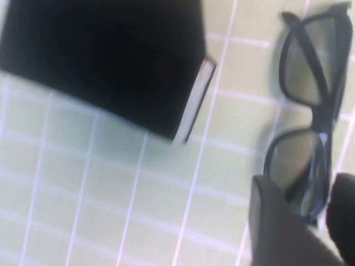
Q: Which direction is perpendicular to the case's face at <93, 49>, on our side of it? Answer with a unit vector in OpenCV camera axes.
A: (-0.32, 0.03, -0.95)
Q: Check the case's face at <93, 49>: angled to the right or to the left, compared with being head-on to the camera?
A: To the left.
